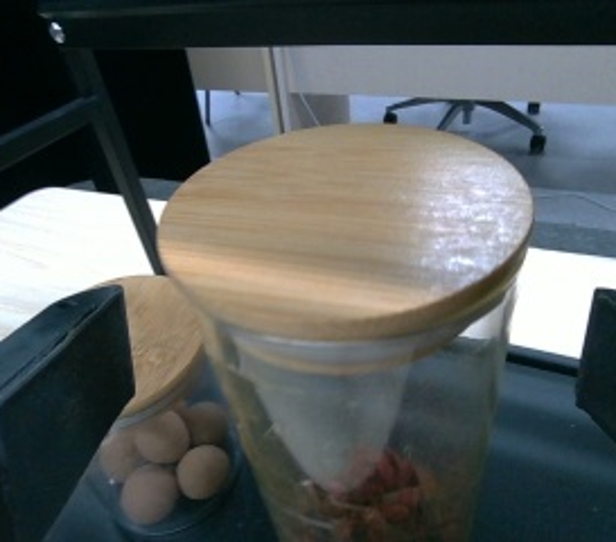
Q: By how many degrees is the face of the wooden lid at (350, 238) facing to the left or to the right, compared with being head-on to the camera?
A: Left by 5 degrees.
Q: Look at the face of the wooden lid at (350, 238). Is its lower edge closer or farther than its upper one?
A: Closer.
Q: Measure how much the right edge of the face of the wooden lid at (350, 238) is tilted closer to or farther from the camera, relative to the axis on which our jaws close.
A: Closer by 6 degrees.
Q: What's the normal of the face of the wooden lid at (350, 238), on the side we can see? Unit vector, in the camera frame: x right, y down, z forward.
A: (-0.10, -0.77, -0.63)
